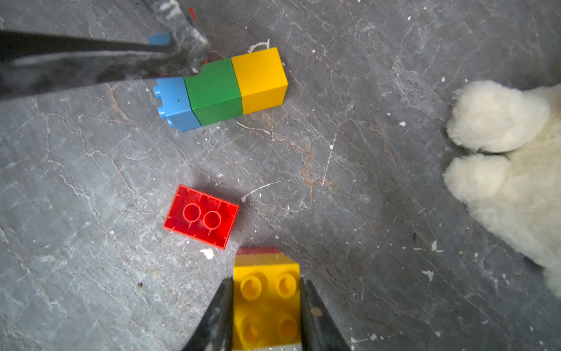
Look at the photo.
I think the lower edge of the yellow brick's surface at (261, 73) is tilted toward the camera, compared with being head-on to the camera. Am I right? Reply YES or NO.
YES
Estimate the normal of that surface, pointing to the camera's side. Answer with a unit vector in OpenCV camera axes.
x=0.11, y=-0.14, z=-0.98
